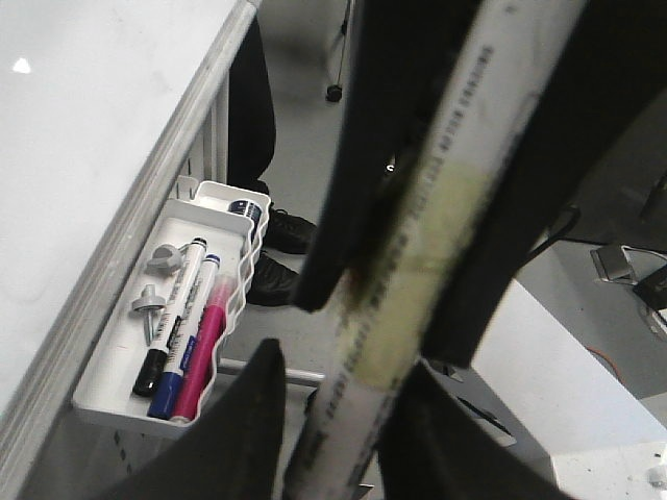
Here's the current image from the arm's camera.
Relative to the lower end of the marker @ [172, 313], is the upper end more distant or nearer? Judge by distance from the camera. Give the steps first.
Ends: upper [201, 238]; lower [141, 395]
Axis, lower to upper (right, down, forward): x=0.10, y=-0.75, z=0.66
Result: More distant
